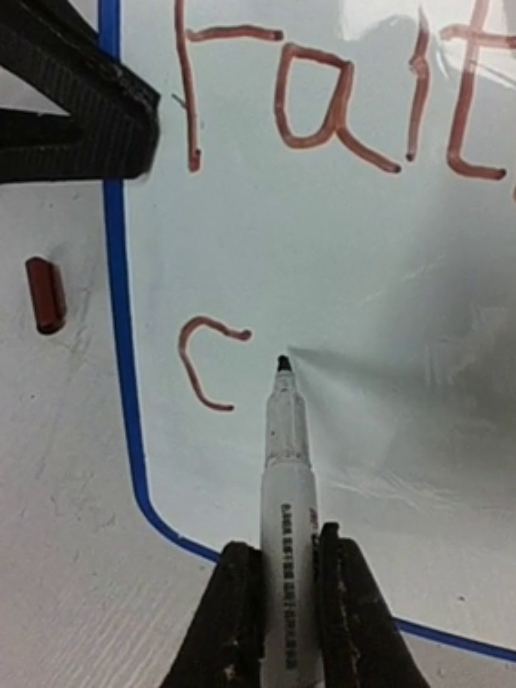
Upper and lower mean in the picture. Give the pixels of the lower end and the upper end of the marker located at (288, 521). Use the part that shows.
(292, 687) and (284, 356)

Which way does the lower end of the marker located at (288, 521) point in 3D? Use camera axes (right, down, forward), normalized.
(-0.02, 0.54, -0.84)

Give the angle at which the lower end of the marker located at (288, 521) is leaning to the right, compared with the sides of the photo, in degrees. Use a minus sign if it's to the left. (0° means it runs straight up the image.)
1

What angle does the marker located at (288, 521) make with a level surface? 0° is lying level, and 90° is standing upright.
32°.

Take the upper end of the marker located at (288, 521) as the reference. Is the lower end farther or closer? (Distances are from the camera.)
Closer.

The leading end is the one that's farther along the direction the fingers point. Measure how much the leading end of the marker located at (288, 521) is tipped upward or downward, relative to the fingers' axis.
2° downward.

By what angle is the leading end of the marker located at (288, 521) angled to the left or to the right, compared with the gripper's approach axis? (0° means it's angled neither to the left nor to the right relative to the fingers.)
1° to the left.

